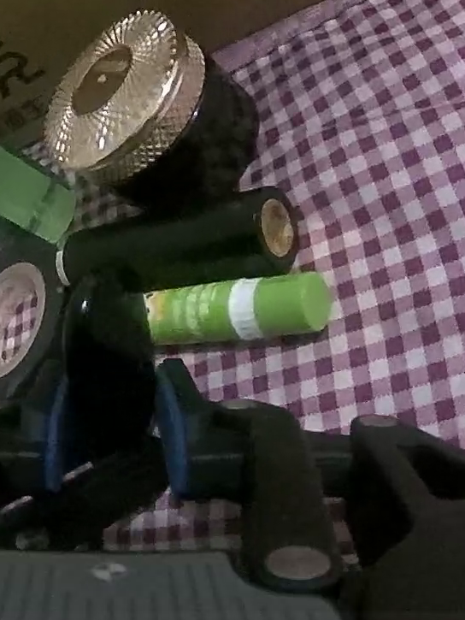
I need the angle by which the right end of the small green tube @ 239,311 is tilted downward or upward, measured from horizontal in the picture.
Upward by 6 degrees.
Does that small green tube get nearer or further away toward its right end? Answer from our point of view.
Nearer.
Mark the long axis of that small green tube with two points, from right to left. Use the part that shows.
332,301 and 147,320
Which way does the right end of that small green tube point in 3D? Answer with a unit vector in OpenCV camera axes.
x=0.86, y=-0.09, z=-0.50
